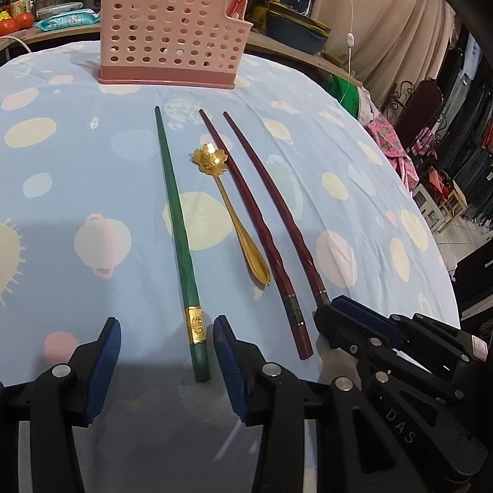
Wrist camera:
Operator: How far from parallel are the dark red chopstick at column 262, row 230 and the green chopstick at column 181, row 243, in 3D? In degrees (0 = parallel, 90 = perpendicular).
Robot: 5 deg
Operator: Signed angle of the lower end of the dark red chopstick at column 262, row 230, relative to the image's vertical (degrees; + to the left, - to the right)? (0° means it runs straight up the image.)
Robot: -23
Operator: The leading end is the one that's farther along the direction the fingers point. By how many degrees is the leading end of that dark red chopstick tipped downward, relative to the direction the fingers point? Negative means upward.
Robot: -48
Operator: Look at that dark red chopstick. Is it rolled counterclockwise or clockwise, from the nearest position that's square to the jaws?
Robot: counterclockwise
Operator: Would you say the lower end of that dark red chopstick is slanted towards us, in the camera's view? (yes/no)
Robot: yes
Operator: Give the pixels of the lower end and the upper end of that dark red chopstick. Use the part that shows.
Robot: column 306, row 358 and column 199, row 109
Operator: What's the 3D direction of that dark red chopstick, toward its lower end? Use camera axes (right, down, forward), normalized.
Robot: [0.33, 0.86, -0.39]
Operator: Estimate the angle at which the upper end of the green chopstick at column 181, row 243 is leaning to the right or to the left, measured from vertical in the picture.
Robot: to the left by 10 deg
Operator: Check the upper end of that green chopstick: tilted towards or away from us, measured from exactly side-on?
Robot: away from us
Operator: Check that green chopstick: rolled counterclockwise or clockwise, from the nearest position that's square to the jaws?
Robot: counterclockwise
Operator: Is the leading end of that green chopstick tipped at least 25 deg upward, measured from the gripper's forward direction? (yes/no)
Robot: yes
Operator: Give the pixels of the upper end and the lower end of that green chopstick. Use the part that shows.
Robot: column 156, row 106 and column 203, row 382
